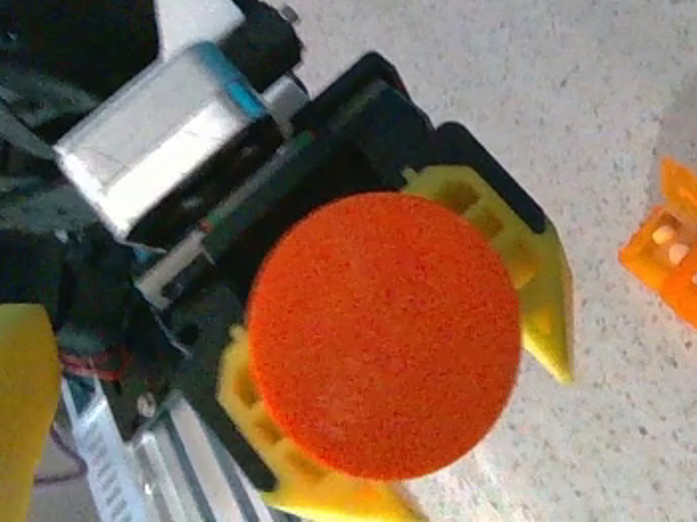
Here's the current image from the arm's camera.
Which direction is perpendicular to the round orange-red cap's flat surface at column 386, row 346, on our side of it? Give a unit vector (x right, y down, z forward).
[-0.11, -0.15, -0.98]
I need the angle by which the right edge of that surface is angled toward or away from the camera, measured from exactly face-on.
4° toward
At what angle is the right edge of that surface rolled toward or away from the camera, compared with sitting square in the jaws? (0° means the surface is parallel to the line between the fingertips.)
3° toward
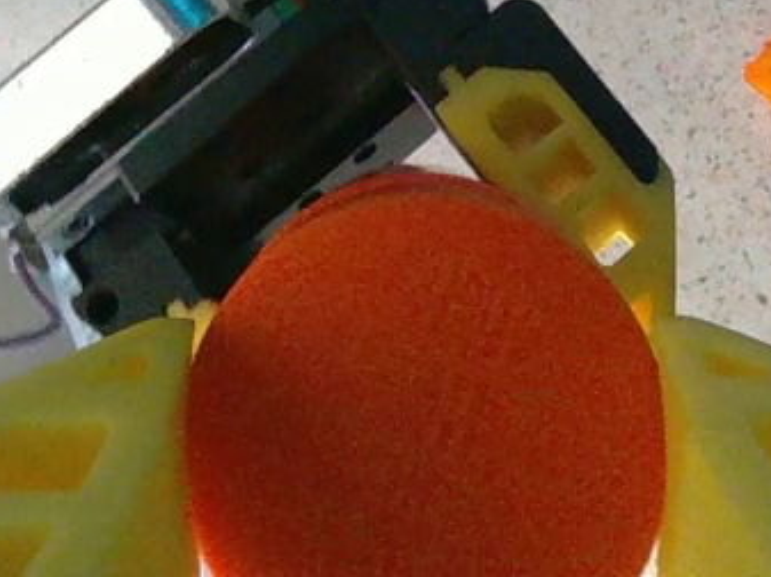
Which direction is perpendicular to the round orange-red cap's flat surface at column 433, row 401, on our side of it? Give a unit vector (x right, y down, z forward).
[-0.02, 0.10, -0.99]
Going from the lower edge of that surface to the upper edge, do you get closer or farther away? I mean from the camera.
closer
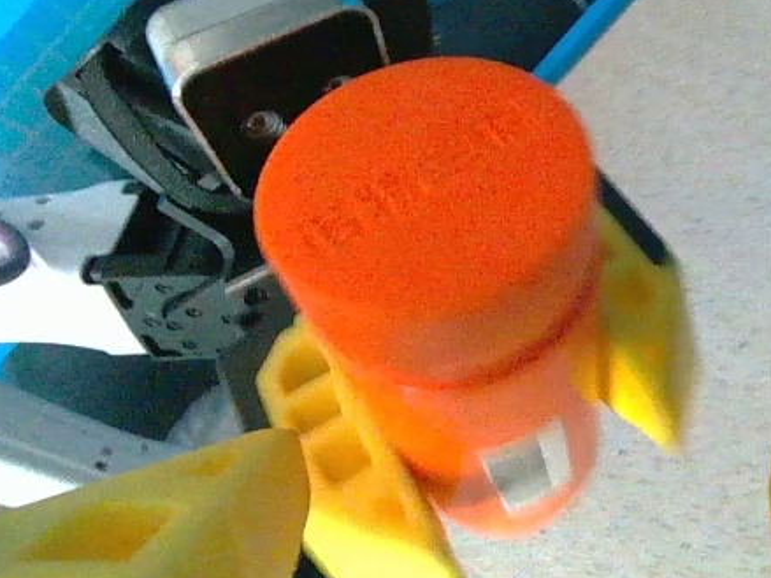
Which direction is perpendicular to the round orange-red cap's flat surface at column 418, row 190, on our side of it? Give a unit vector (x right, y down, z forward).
[-0.22, -0.47, -0.86]
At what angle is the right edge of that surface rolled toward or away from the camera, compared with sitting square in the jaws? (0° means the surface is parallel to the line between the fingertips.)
2° toward
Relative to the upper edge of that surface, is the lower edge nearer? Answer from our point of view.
yes
